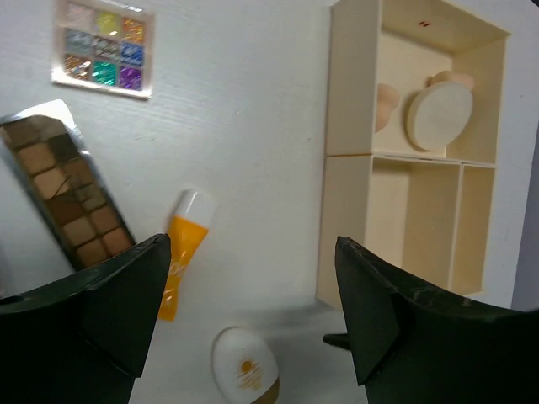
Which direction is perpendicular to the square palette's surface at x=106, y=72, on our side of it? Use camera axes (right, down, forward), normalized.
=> (0.49, 0.08, -0.87)
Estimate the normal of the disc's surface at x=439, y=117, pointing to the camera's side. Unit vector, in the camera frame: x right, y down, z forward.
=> (0.34, 0.46, -0.82)
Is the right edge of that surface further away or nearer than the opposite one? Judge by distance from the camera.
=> Further away.
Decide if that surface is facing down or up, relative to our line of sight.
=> Down.
